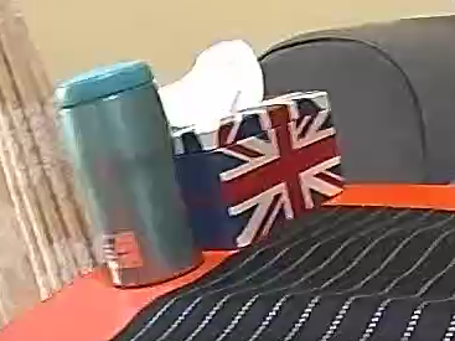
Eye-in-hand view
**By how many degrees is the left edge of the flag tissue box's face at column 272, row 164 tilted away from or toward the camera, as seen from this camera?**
55 deg toward the camera

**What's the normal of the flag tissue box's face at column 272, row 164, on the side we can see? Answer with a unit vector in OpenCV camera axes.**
[0.79, -0.07, -0.61]

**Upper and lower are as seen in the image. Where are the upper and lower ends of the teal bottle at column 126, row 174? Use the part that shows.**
column 95, row 69 and column 159, row 281

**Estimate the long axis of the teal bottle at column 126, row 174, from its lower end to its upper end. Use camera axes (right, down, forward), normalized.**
[-0.22, -0.96, -0.16]

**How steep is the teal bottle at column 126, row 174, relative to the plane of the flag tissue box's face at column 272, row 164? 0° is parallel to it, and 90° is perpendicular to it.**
1 deg

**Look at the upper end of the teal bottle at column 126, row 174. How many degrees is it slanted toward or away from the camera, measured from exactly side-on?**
8 deg toward the camera

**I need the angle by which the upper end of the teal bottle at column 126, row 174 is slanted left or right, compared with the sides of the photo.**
17 deg left

